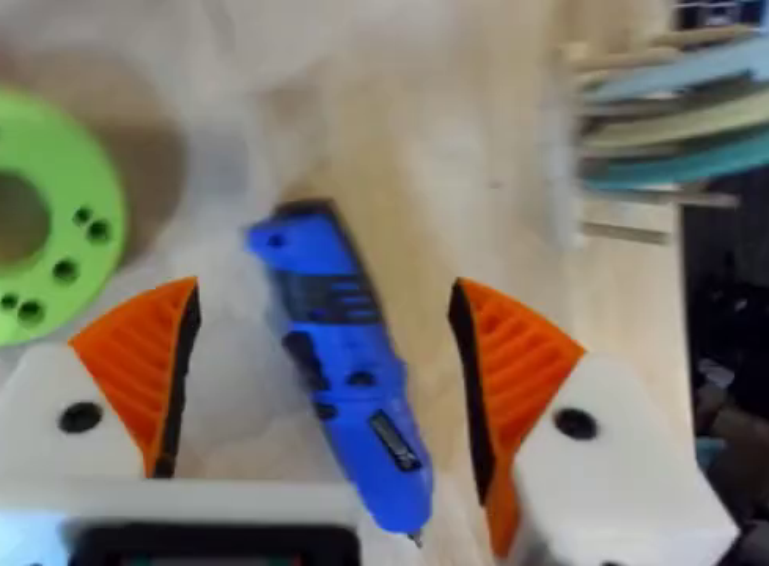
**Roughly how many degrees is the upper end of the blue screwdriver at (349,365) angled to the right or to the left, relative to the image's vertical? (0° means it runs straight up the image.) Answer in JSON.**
{"direction": "left", "degrees": 21}

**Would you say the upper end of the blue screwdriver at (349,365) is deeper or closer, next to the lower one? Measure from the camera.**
Closer

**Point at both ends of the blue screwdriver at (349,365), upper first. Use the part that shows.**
(288,203) and (416,544)

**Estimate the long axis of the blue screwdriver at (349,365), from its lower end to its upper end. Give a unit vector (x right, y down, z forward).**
[-0.28, -0.87, -0.41]

